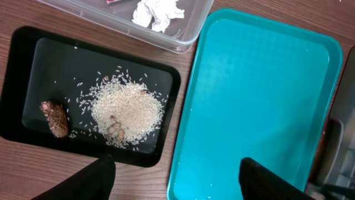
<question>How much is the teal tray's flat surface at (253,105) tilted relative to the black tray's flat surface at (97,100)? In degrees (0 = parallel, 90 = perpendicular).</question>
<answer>0°</answer>
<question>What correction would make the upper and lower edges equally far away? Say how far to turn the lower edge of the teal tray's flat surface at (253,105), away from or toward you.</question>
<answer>Turn it 10° toward me</answer>
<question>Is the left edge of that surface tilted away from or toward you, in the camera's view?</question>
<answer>Toward</answer>
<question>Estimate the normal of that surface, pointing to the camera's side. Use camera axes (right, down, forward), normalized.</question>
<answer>[0.11, 0.12, -0.99]</answer>
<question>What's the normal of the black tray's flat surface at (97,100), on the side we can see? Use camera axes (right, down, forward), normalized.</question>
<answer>[0.11, 0.12, -0.99]</answer>
